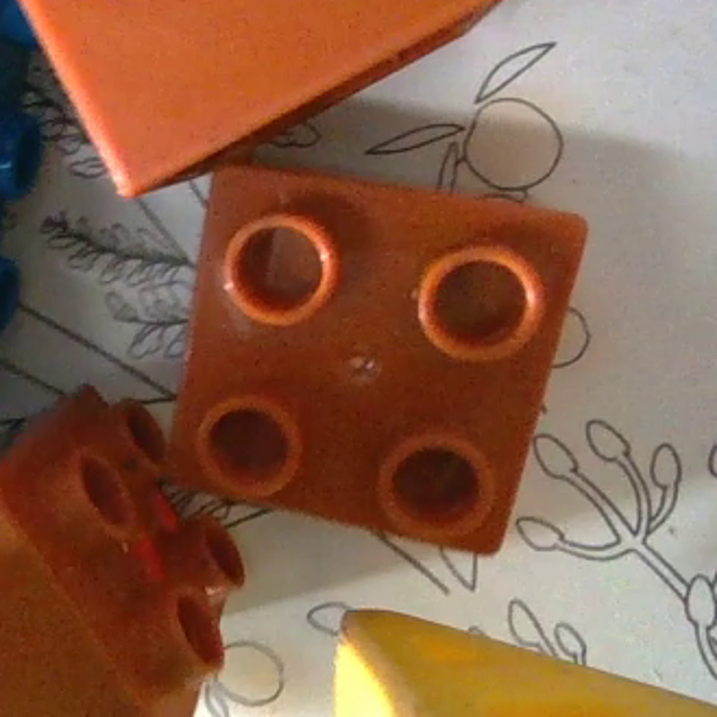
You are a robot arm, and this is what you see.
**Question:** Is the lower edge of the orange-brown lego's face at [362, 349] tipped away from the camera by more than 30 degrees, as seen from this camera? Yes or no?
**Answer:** No

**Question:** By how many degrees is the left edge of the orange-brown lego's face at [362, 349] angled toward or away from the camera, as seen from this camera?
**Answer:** Toward by 1 degree

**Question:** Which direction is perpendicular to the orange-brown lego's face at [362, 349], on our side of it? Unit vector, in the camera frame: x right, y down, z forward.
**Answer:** [0.01, 0.26, -0.97]

